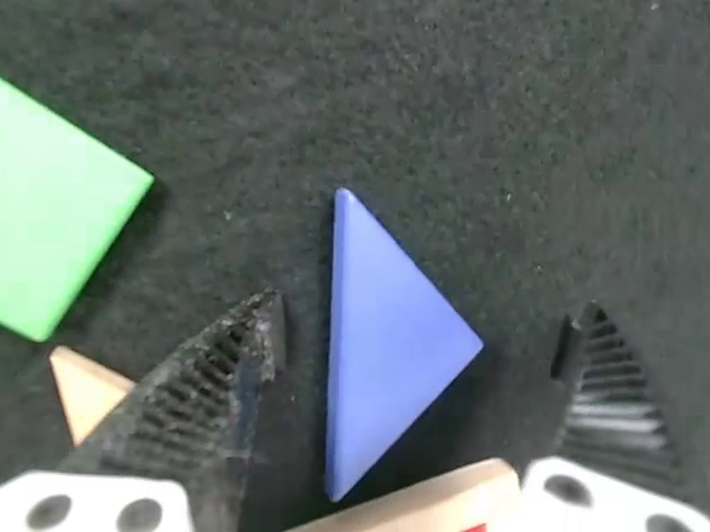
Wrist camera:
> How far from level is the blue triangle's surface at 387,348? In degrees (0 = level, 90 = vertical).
3 deg.
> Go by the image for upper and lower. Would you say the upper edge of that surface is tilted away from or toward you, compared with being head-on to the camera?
Toward me.
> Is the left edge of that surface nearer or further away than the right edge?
Nearer.
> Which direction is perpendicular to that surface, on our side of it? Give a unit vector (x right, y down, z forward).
(0.38, 0.16, -0.91)
